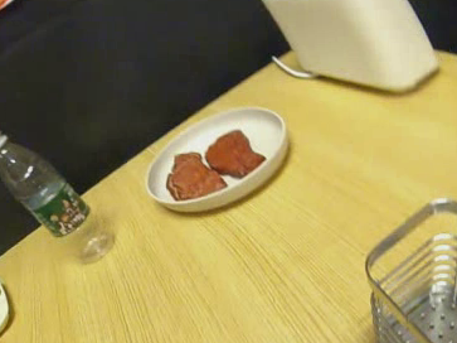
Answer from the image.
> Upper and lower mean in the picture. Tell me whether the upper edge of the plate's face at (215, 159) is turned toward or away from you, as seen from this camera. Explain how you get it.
Normal (right, down, forward): x=-0.44, y=-0.73, z=-0.53
Result: away
